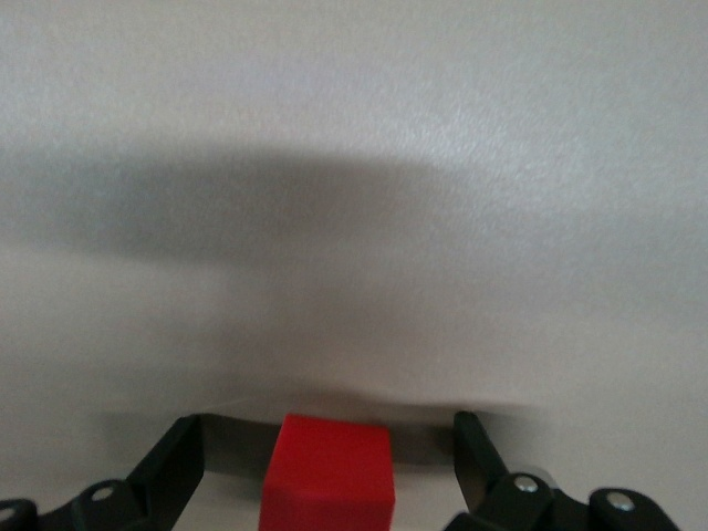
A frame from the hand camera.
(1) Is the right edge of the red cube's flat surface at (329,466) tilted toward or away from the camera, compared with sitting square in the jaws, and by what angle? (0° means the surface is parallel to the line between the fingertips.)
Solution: away from the camera by 8 deg
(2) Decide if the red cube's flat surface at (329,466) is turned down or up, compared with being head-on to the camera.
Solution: up
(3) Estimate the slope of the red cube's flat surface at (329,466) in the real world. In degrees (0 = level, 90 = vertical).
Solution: 80 deg
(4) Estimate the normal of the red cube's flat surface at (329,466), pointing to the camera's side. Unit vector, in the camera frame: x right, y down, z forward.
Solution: (0.13, -0.92, -0.37)
